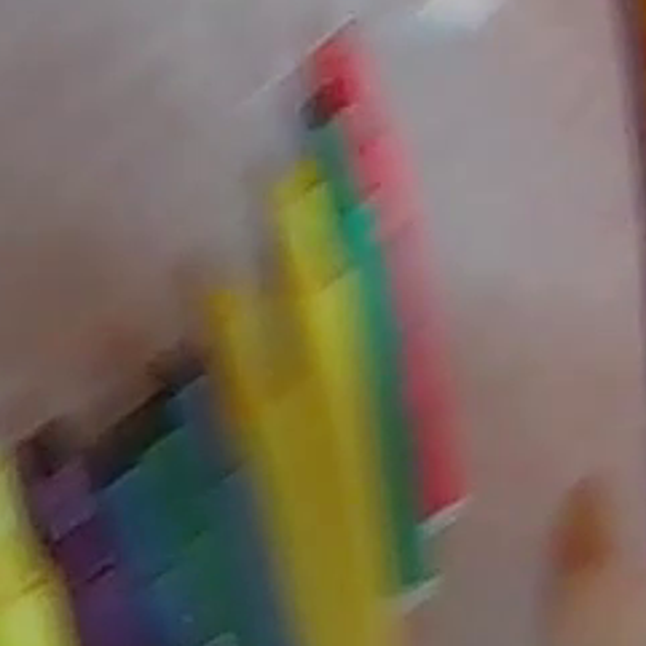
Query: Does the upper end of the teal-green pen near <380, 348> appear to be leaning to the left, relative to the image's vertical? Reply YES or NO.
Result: YES
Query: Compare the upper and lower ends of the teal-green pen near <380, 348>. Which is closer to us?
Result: The upper end
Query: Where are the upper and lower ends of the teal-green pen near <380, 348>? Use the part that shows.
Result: <330, 107> and <418, 592>
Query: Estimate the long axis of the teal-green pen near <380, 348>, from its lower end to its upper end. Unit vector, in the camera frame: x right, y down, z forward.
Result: x=-0.19, y=-0.97, z=-0.12
